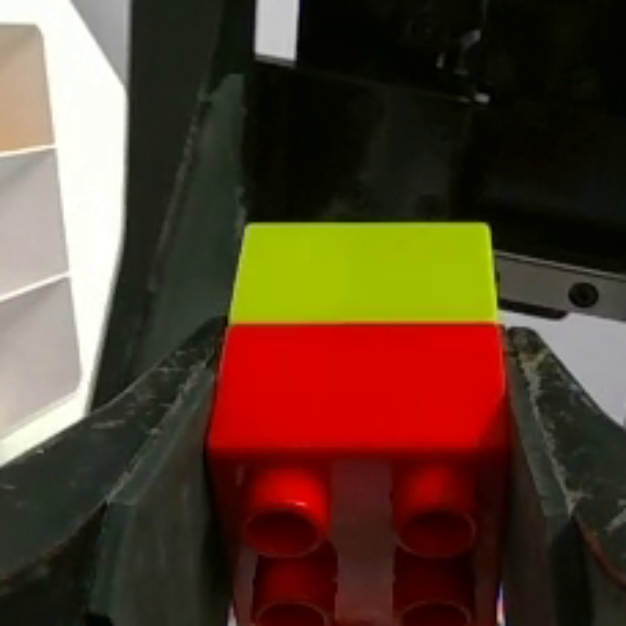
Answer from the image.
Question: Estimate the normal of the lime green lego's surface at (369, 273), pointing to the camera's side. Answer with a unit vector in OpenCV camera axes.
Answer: (-0.06, -0.76, -0.65)

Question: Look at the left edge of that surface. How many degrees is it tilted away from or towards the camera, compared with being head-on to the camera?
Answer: Away by 3°.

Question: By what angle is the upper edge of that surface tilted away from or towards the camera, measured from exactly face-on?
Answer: Away by 52°.

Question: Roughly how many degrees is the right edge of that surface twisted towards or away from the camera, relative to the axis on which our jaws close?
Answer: 0°.

